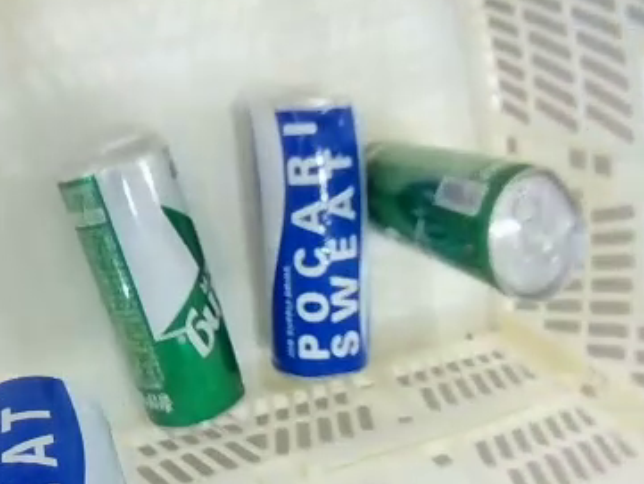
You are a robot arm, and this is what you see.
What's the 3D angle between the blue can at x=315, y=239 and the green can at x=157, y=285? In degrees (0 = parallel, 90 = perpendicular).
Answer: 10°.
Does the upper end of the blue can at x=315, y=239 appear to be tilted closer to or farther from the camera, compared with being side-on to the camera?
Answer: Closer to the camera.
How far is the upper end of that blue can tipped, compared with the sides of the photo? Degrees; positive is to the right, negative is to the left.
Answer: -4
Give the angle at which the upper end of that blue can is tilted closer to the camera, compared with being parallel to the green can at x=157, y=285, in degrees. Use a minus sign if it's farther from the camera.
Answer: -4
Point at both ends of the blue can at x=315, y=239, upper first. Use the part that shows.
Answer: x=302, y=101 and x=321, y=377
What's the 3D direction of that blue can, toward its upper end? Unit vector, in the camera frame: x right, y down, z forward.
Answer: [-0.05, -0.97, -0.23]
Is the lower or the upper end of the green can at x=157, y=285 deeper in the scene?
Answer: The lower end.
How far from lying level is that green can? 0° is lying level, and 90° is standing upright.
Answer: 0°.
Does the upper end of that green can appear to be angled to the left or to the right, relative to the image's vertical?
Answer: To the left.
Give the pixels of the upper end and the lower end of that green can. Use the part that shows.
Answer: x=109, y=148 and x=202, y=422
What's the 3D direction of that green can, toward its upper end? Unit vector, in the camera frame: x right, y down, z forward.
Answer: [-0.21, -0.93, -0.30]
